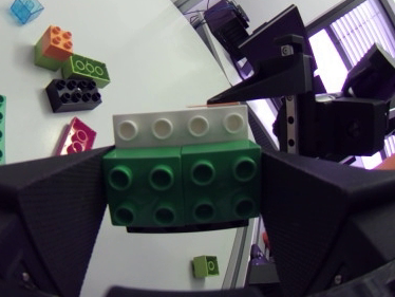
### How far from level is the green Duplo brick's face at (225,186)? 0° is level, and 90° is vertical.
66 degrees

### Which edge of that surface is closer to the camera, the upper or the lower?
The upper edge

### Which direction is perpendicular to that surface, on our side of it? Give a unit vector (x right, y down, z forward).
[0.06, 0.15, -0.99]

